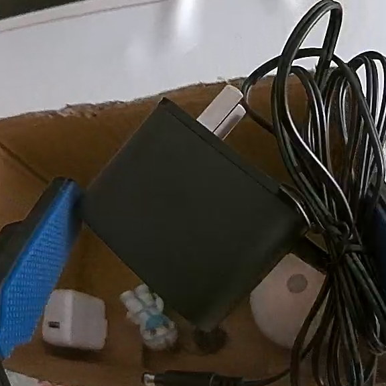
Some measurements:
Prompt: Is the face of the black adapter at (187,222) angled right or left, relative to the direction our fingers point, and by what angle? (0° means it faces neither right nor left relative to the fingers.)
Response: Left by 17 deg

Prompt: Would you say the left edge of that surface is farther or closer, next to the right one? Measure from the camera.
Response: Farther

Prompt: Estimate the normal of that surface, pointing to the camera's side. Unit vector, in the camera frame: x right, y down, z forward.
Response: (-0.29, -0.06, -0.96)

